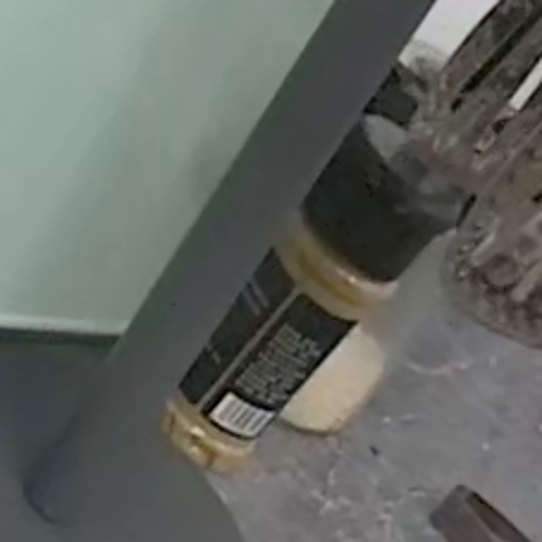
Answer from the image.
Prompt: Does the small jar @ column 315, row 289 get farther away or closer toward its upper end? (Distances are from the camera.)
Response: closer

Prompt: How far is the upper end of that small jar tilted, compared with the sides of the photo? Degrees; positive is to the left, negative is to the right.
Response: -39

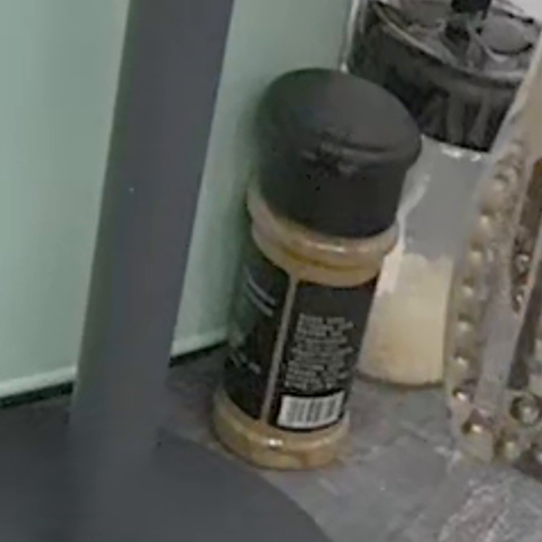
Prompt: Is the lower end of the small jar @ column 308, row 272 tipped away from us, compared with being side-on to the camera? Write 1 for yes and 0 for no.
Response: 1

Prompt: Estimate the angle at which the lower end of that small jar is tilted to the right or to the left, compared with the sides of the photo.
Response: left by 12°

